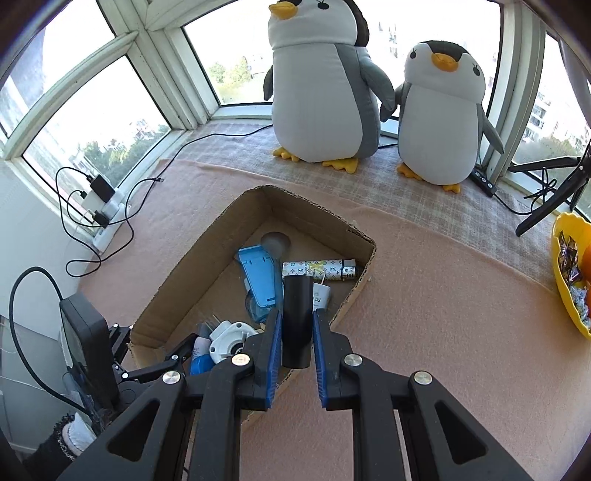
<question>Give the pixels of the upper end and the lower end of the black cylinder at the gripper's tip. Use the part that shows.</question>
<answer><302, 275> and <293, 368></answer>
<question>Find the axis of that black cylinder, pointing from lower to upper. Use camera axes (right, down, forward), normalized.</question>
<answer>x=0.09, y=-0.95, z=0.31</answer>
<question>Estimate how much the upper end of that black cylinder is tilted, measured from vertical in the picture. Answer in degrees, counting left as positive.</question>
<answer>-5</answer>
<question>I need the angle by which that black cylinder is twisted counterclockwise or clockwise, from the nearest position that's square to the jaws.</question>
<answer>Clockwise by 6 degrees</answer>
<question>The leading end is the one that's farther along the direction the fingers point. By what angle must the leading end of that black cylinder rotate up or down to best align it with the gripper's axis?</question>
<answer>Turn it down by 61 degrees</answer>
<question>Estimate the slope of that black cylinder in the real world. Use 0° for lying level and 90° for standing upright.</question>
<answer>12 degrees</answer>
